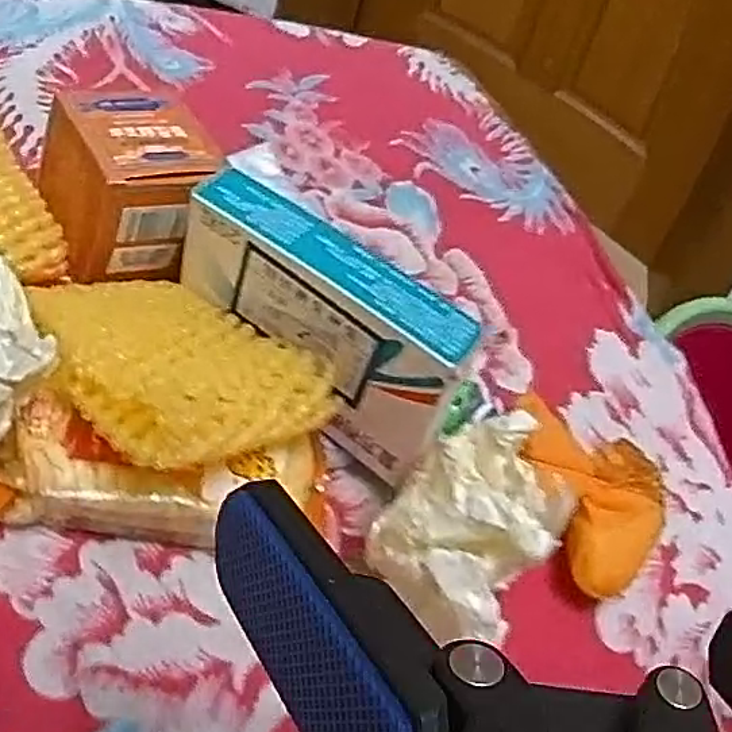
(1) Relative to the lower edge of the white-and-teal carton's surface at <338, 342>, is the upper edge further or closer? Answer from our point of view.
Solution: Closer.
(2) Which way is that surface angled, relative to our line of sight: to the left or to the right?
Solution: Left.
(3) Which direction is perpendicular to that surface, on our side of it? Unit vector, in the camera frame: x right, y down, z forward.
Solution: (-0.54, 0.50, -0.68)
